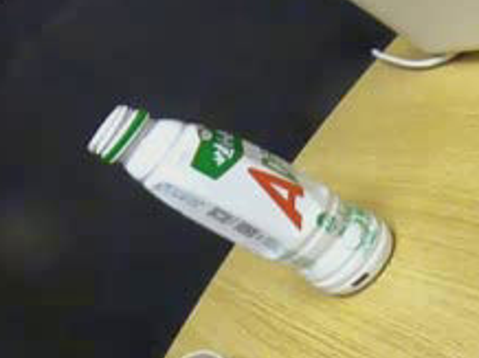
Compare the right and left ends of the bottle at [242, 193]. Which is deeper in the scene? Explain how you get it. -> Ends: left [101, 124]; right [379, 273]
Axis, right to left (right, down, forward): x=-0.82, y=-0.55, z=-0.14
Result: The right end.
